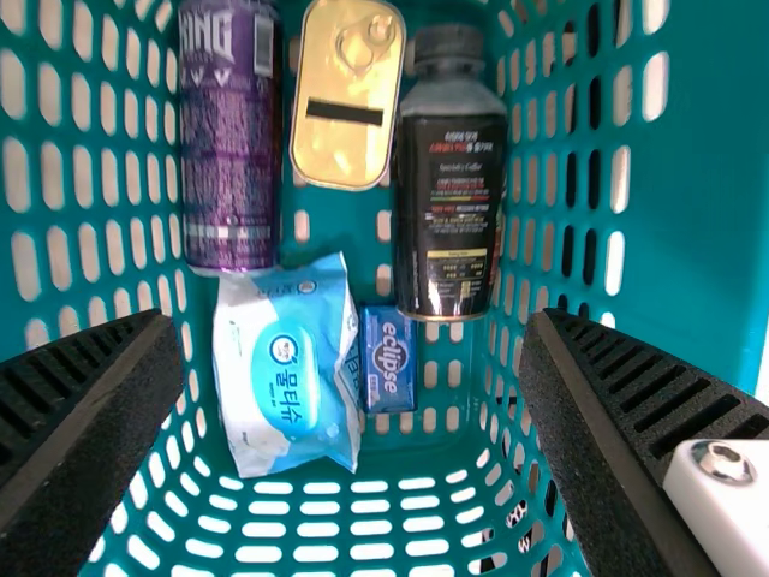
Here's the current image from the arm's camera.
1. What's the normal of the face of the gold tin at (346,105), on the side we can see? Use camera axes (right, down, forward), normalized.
x=0.06, y=0.19, z=-0.98
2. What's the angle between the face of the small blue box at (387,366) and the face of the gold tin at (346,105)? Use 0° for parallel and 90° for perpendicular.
1°
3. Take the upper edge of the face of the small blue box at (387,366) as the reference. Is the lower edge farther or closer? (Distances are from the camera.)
farther
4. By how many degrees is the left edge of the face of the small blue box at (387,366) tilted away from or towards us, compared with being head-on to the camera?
towards by 3°
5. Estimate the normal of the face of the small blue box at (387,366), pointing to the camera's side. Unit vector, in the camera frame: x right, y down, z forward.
x=0.05, y=0.19, z=-0.98
